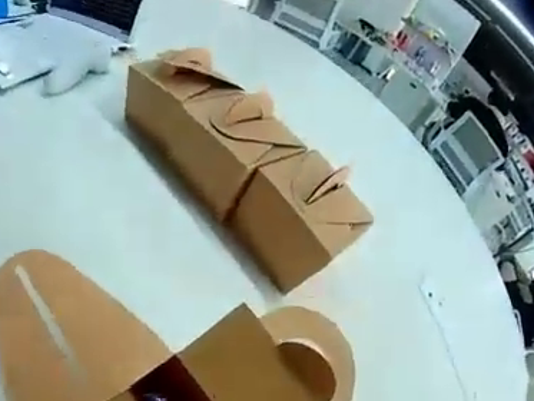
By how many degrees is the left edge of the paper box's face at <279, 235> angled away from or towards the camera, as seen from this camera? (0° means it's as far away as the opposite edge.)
away by 42 degrees
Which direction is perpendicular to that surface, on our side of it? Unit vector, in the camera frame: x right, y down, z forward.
(-0.63, 0.32, -0.70)
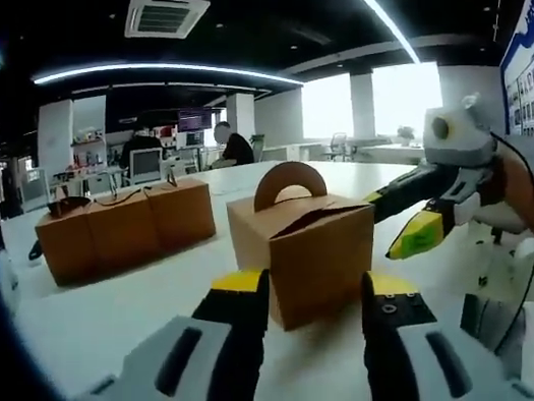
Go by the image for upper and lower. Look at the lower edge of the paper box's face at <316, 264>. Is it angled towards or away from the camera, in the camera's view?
away
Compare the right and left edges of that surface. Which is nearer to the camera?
left
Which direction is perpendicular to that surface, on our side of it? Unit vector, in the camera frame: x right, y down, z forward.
(0.36, 0.22, -0.91)
